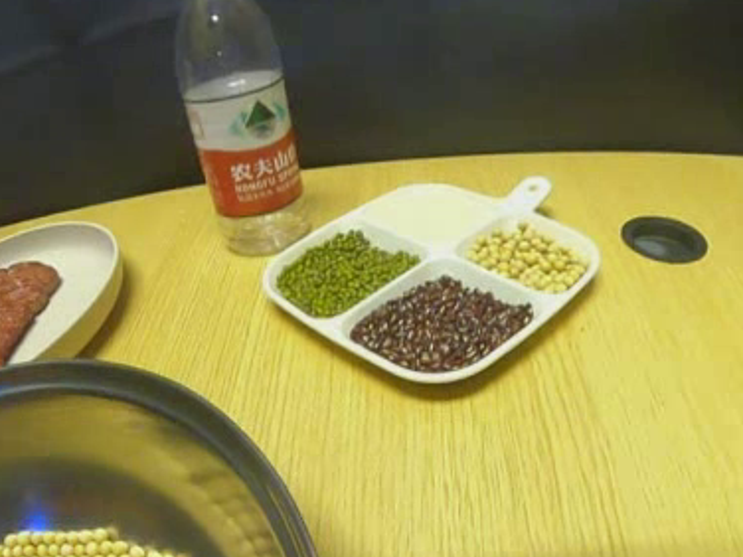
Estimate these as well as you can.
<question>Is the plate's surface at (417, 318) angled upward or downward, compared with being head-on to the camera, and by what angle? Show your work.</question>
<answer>Normal (right, down, forward): x=-0.18, y=-0.79, z=-0.58
Result: Up by 49°</answer>
